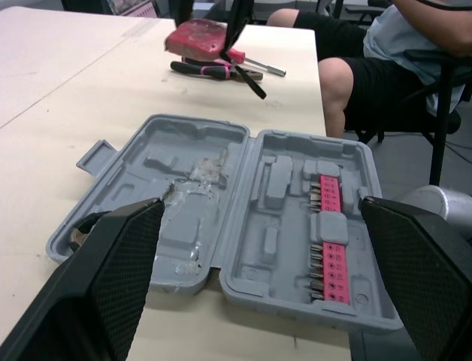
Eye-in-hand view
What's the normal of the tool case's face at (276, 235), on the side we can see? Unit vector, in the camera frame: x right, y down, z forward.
x=0.02, y=-0.74, z=-0.67
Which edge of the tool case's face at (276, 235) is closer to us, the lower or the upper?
the lower edge
